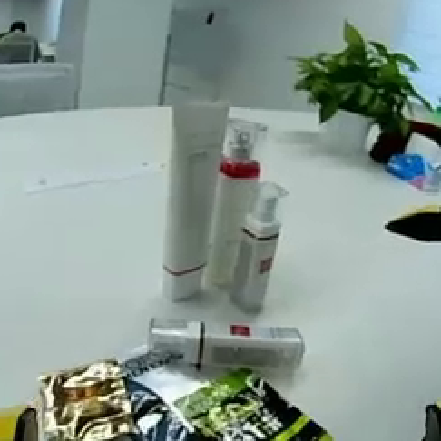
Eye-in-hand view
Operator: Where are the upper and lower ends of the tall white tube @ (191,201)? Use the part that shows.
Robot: (199,102) and (184,301)
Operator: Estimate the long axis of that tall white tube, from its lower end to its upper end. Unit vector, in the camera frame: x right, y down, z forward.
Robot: (0.10, -0.91, -0.41)
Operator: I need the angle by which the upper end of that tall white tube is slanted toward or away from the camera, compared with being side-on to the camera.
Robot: Toward by 23°.
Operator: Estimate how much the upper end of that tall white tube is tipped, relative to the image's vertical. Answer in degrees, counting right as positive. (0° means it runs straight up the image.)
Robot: 4
